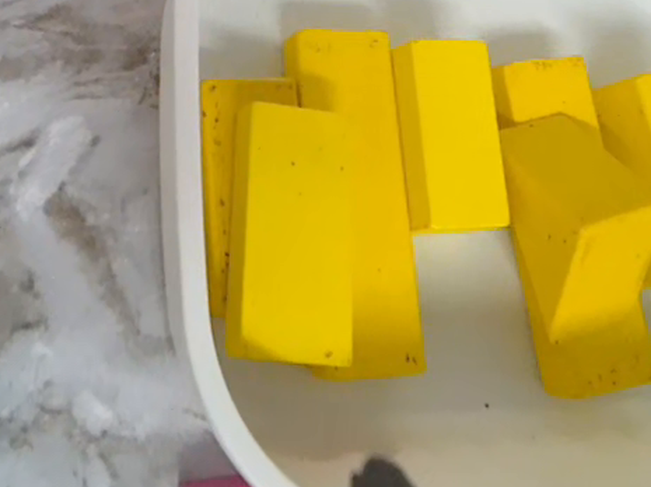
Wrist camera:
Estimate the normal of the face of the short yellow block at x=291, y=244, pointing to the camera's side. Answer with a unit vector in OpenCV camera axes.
(0.39, -0.06, -0.92)
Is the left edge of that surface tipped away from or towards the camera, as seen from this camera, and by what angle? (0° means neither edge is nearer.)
21 degrees towards.
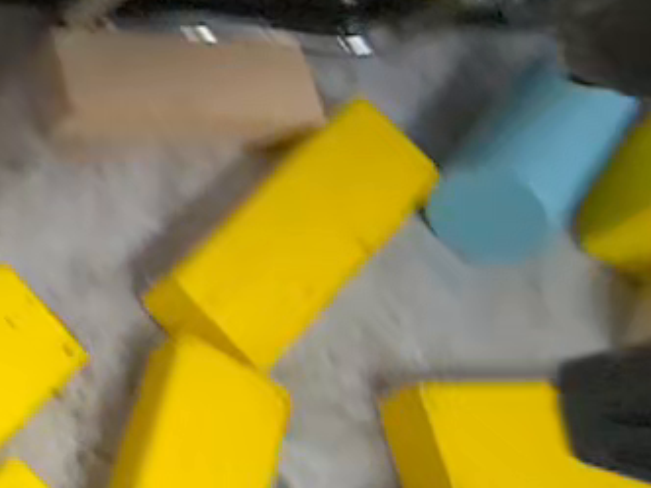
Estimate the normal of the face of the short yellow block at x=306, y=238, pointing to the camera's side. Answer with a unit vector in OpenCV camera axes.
(0.61, -0.41, -0.68)
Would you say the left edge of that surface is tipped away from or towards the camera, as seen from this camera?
Towards.
